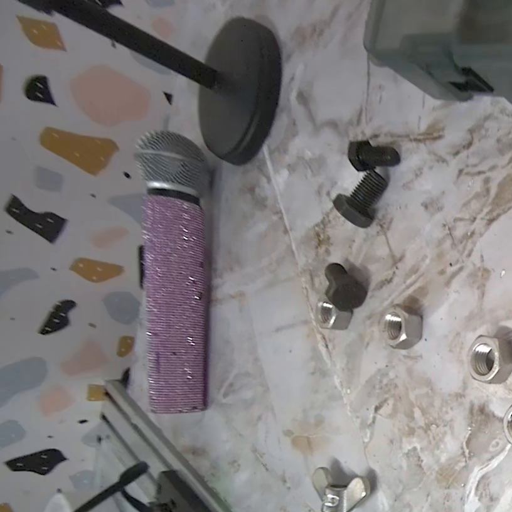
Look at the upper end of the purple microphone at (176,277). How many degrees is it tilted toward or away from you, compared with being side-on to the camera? 5° away.
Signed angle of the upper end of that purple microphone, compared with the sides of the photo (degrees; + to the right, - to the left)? 0
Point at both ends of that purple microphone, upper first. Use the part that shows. (177,133) and (175,413)
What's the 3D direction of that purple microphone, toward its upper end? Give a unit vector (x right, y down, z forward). (0.08, -0.99, 0.14)
